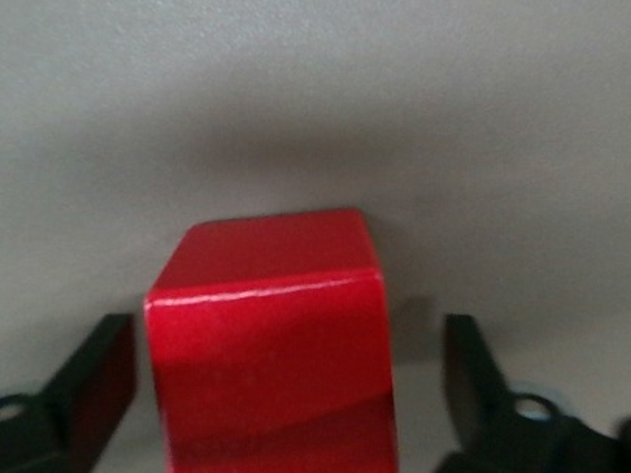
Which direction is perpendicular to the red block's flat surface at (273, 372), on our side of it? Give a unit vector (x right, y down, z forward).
x=0.04, y=0.29, z=-0.96

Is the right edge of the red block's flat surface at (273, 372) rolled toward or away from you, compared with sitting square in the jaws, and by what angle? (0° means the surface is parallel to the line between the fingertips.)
3° away

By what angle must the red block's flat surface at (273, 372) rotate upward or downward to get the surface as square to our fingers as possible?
0°

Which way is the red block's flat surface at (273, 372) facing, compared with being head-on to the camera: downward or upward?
down

